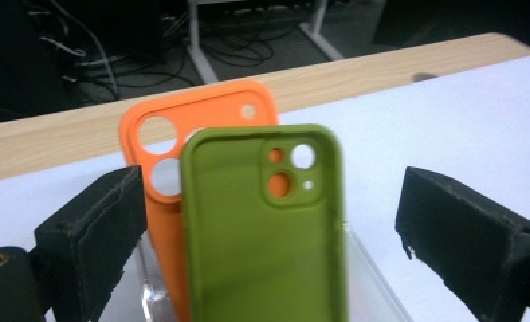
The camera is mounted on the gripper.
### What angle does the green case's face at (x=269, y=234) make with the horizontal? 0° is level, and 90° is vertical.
42°

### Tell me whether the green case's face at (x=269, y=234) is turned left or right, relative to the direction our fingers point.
right

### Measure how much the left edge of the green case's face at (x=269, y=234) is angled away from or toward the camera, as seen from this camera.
toward the camera by 18°

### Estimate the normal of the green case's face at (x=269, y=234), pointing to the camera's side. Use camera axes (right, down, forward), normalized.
(0.29, 0.04, -0.96)

